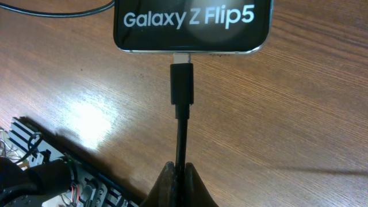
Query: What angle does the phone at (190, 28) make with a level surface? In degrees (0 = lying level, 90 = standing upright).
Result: 4 degrees
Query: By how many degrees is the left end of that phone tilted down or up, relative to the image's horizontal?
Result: 0 degrees
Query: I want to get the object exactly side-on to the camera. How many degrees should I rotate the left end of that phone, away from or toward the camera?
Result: turn it 16 degrees toward the camera
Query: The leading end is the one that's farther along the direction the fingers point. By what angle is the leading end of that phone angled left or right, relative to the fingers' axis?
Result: 75 degrees left
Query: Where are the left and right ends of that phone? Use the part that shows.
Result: (113, 29) and (270, 28)
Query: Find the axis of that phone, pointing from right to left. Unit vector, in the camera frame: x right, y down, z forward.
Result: [-0.96, -0.09, 0.25]
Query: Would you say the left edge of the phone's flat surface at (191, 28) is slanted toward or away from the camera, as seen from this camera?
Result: away
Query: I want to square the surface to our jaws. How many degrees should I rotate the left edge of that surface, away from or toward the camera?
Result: turn it 15 degrees toward the camera
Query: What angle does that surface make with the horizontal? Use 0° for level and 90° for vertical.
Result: 6 degrees
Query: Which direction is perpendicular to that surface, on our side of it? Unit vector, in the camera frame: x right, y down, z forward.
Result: [-0.26, 0.09, -0.96]
